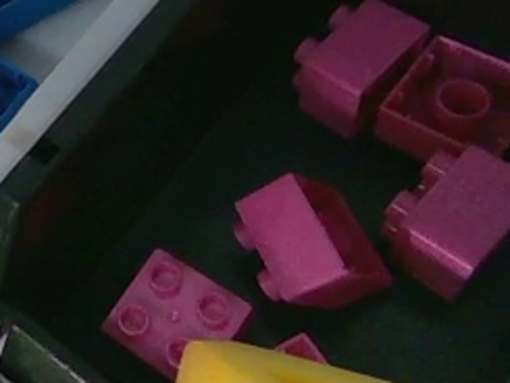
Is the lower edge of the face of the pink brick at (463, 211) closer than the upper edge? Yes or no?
yes

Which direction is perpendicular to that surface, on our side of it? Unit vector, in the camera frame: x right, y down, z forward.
x=-0.02, y=-0.38, z=-0.92

